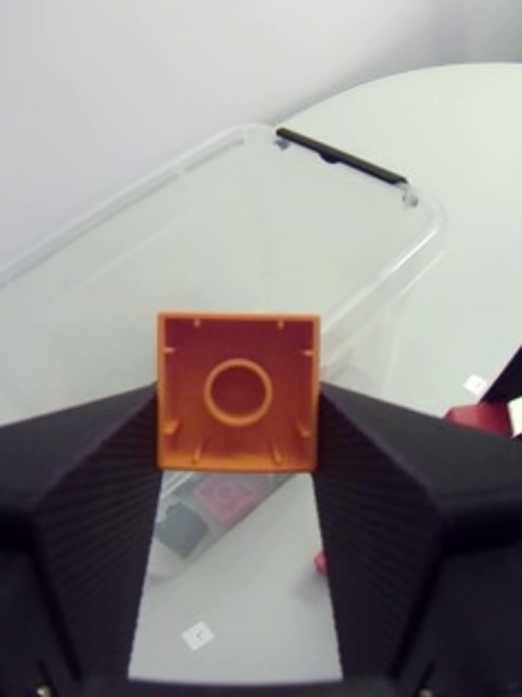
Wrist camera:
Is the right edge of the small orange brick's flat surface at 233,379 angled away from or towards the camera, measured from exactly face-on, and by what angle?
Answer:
0°
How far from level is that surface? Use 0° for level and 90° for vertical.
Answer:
41°
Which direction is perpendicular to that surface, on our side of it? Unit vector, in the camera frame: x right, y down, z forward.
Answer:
x=0.05, y=0.04, z=-1.00
